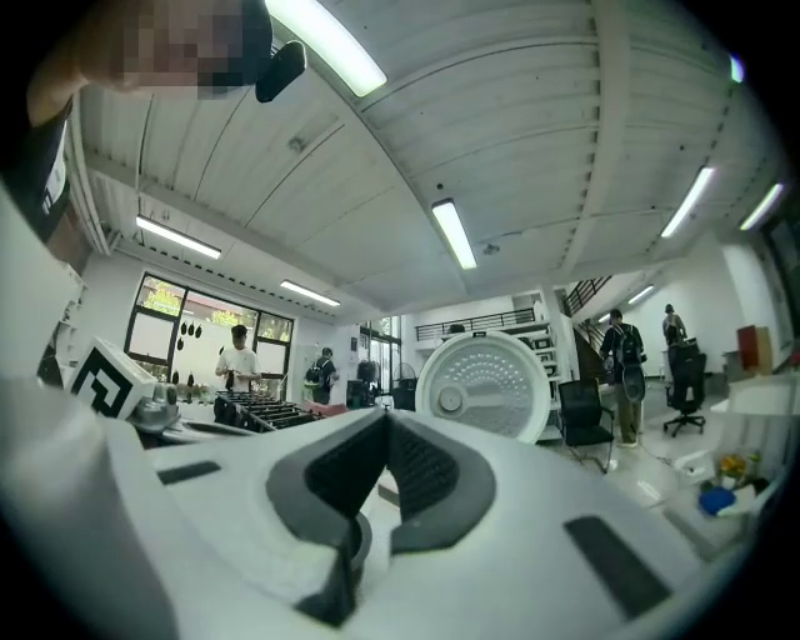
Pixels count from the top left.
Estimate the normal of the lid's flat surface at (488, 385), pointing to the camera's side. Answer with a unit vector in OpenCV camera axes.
x=-0.15, y=-0.32, z=-0.93
